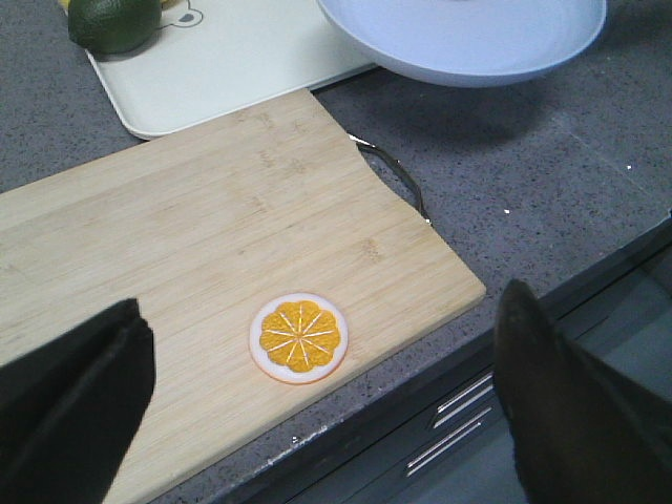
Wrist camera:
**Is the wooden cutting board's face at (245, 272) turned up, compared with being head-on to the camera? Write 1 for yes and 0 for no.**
1

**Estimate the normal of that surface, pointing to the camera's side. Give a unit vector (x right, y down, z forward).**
x=0.02, y=-0.57, z=-0.82

